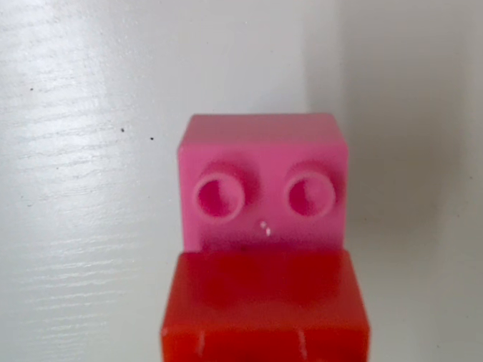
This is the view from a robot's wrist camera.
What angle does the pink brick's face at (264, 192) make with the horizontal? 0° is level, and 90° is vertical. 6°
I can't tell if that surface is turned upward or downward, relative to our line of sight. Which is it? downward
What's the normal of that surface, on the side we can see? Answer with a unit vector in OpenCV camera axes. x=-0.01, y=0.33, z=-0.95
